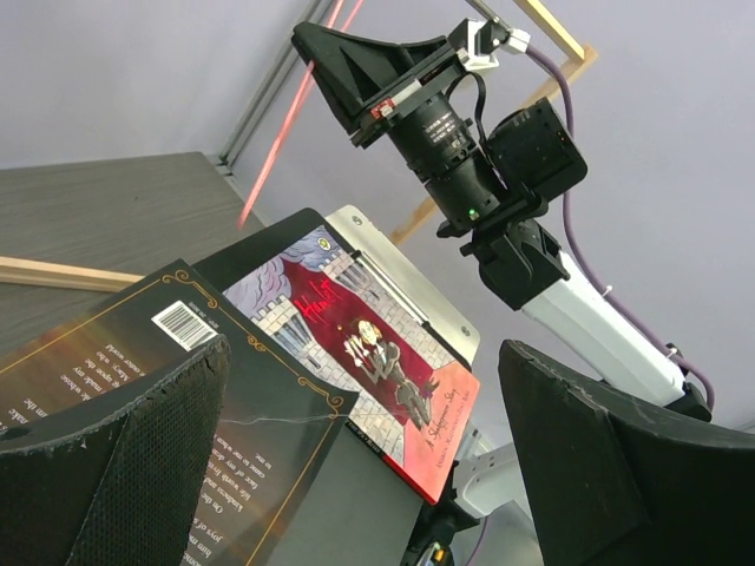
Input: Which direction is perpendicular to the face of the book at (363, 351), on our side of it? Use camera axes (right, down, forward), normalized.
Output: x=0.58, y=-0.58, z=-0.58
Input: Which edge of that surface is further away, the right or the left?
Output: The right edge
